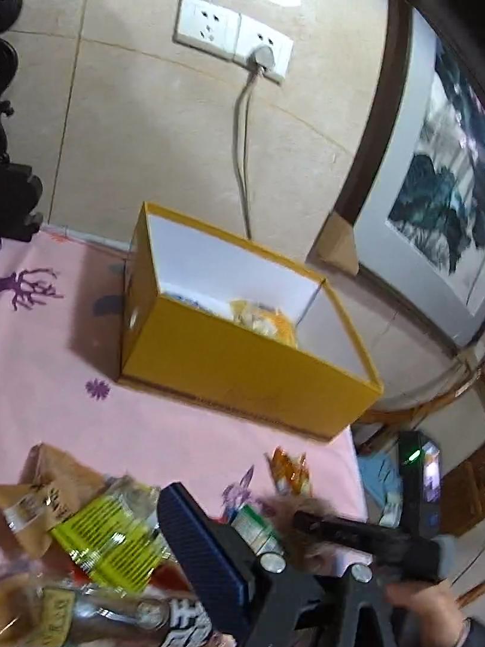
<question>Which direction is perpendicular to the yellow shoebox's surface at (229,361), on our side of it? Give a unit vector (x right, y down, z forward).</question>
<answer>[0.18, 0.64, -0.74]</answer>
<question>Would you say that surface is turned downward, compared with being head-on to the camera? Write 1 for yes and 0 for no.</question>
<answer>1</answer>
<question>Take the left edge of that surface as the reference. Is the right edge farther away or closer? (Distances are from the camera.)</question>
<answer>Farther away.</answer>
